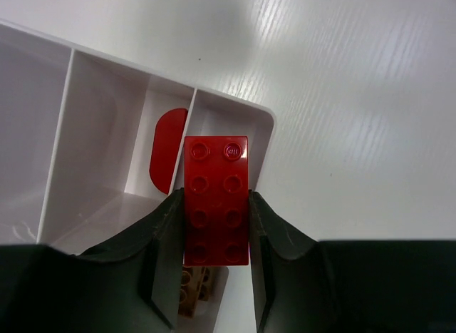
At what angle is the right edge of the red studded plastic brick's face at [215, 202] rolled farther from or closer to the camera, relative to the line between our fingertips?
2° farther
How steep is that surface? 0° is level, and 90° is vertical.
11°
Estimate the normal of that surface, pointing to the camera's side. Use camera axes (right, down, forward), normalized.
(0.02, -0.06, -1.00)
